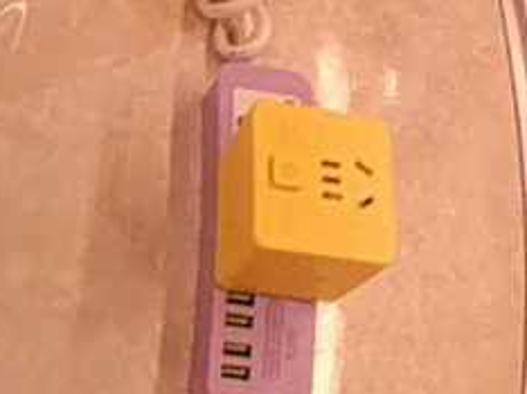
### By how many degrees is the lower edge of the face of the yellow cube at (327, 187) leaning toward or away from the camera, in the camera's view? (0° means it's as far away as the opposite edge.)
toward the camera by 22°

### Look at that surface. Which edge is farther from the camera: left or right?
the right edge

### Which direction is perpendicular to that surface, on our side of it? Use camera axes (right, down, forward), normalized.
x=0.28, y=-0.34, z=-0.90

